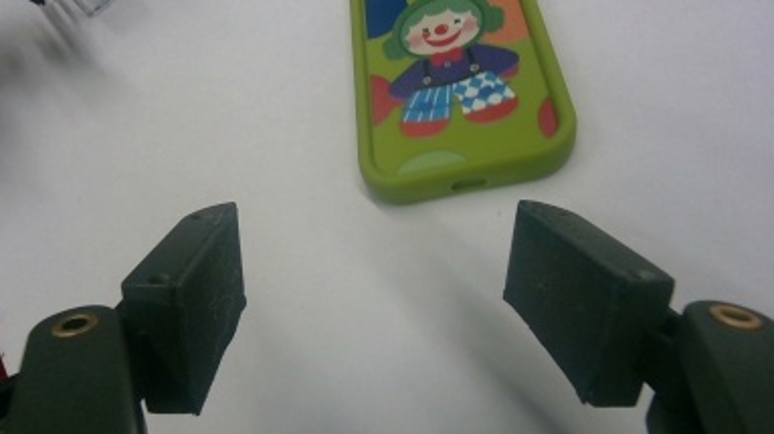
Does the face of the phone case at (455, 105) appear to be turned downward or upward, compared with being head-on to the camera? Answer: upward
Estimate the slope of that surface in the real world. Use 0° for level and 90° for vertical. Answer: 1 deg
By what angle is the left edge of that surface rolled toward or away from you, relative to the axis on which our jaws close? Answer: 18 deg away from me
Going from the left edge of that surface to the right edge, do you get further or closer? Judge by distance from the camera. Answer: closer
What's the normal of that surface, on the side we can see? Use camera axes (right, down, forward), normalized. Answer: [-0.23, -0.47, -0.85]
